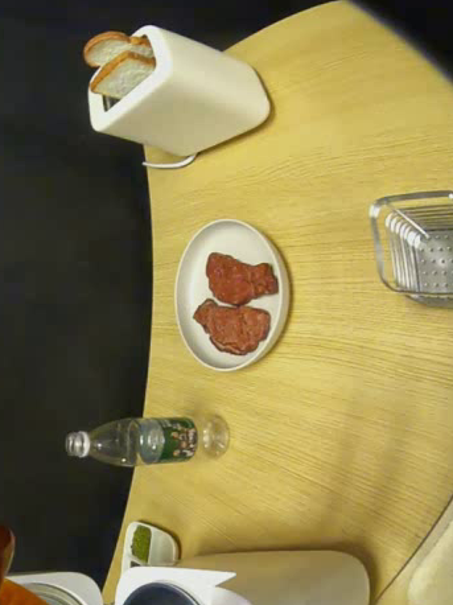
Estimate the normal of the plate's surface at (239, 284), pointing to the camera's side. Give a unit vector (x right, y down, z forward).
x=-0.69, y=-0.09, z=-0.71
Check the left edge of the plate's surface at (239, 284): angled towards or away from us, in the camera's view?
Away.
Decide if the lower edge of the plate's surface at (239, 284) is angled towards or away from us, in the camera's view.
Towards.
